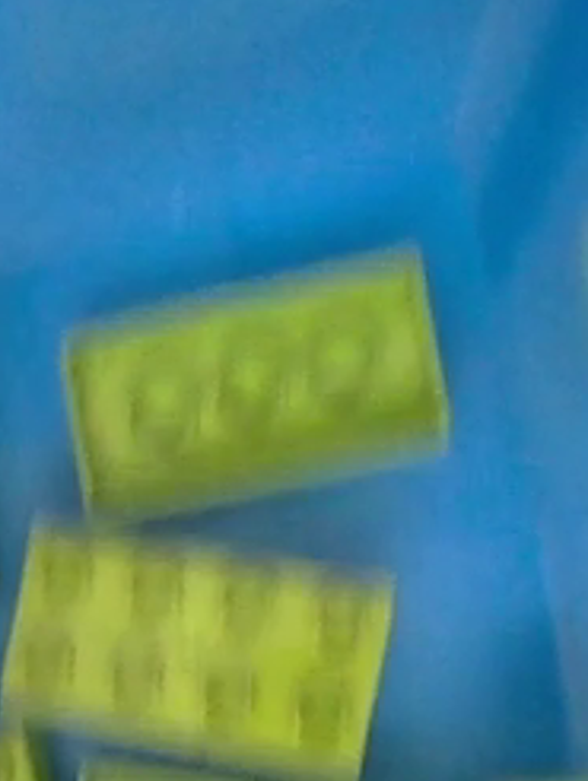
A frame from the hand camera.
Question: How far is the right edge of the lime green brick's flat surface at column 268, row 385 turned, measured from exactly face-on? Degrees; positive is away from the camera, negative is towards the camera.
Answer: 1

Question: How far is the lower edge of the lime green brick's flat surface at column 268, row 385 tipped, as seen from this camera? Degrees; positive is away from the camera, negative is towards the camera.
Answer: -13

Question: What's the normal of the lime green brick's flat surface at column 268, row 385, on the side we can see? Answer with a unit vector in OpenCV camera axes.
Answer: [0.04, -0.22, -0.97]

